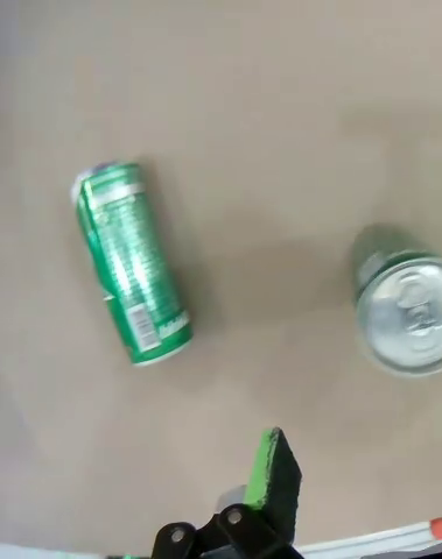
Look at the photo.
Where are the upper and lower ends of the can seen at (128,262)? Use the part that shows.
(101,164) and (164,358)

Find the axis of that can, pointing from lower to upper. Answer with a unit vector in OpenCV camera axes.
(-0.32, -0.94, -0.14)

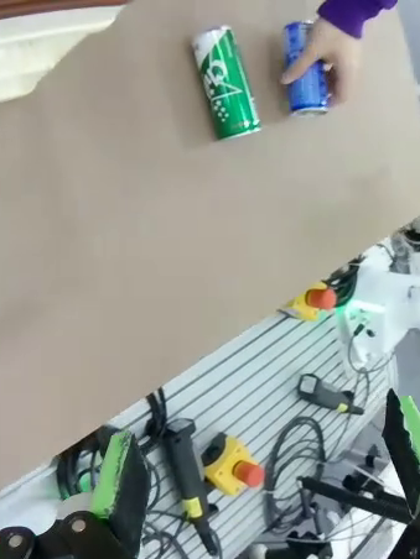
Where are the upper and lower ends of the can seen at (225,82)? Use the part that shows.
(208,29) and (241,135)

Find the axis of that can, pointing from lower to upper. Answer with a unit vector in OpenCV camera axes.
(-0.31, -0.90, -0.30)

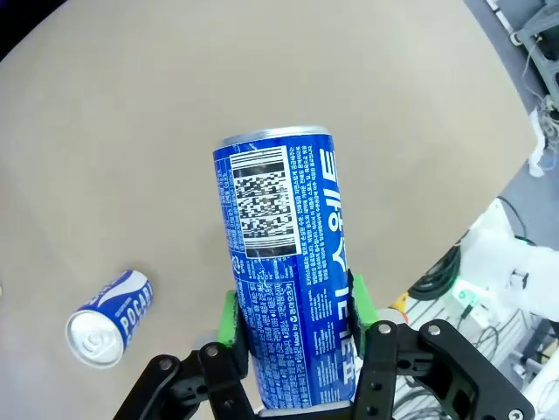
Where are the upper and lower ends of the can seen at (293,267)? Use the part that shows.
(275,128) and (310,406)

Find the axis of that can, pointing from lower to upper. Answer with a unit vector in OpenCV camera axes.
(-0.13, -0.99, -0.04)

